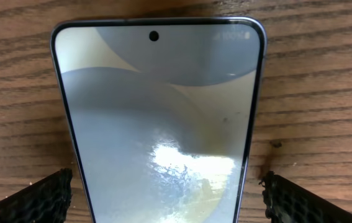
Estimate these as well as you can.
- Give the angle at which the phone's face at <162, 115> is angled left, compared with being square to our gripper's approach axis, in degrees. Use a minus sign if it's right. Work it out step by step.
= Normal (right, down, forward): x=-0.02, y=0.39, z=-0.92
Fingers: x=-0.02, y=-0.44, z=0.90
Result: 2
